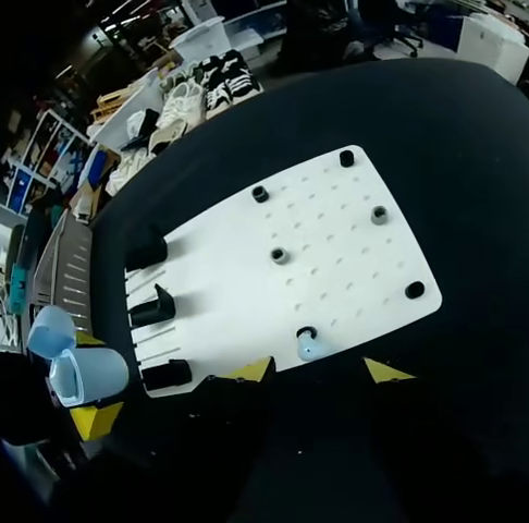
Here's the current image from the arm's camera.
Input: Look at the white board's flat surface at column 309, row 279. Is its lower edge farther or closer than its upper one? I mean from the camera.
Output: closer
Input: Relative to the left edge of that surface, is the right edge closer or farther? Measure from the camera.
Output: closer
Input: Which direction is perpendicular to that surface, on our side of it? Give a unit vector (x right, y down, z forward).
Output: [-0.39, -0.25, -0.89]
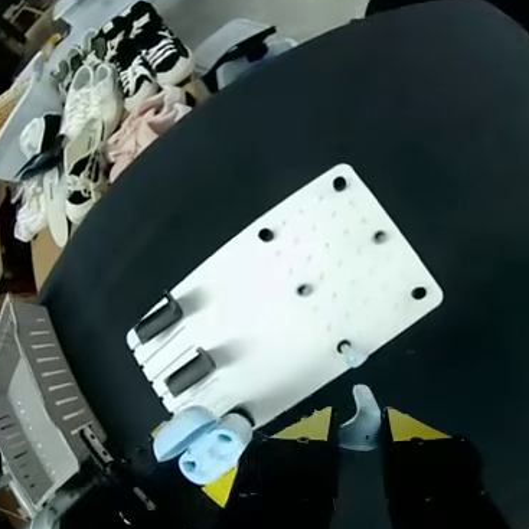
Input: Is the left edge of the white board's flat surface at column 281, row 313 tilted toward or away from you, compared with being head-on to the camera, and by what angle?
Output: 13° away
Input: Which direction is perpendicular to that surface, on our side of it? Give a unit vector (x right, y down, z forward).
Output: [-0.28, -0.10, -0.95]
